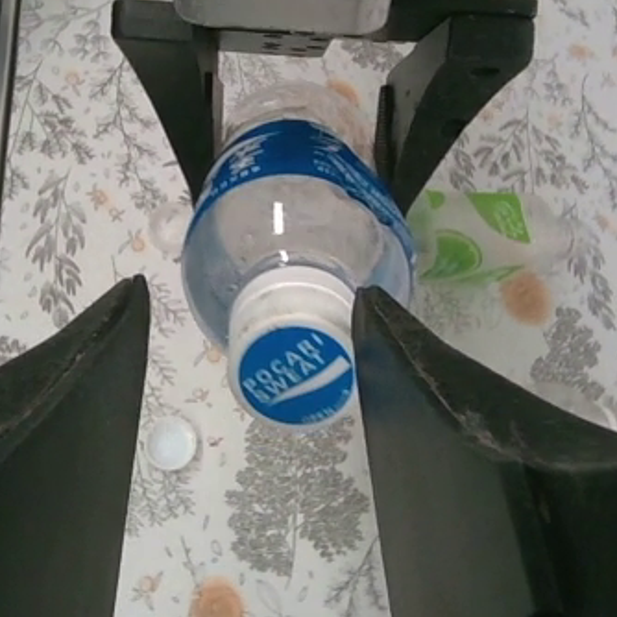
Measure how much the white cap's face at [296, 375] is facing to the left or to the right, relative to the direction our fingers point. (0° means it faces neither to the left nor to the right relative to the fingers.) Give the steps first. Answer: Normal (right, down, forward): x=0.03, y=0.44, z=-0.90
Fingers: x=-0.03, y=-0.84, z=0.53
Result: 2 deg left.
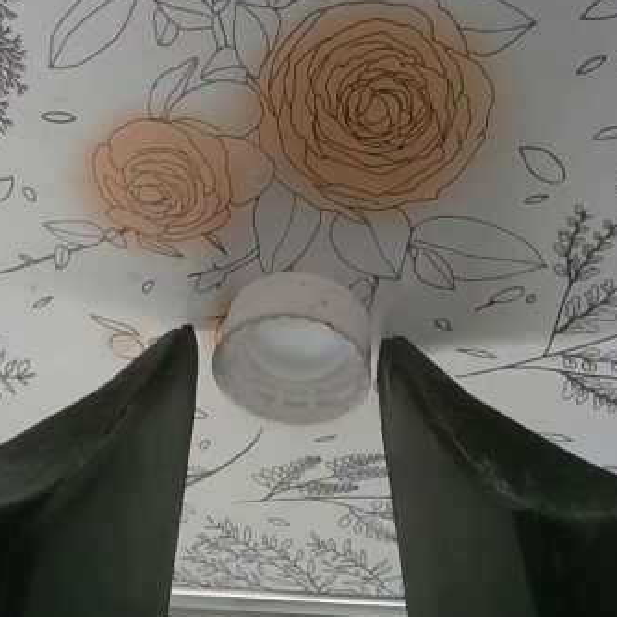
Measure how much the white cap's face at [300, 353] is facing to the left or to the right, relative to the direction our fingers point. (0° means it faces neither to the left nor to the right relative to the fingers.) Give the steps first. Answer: Normal (right, down, forward): x=-0.03, y=0.50, z=-0.86
Fingers: x=-0.01, y=-0.81, z=0.59
Result: 2 deg left.
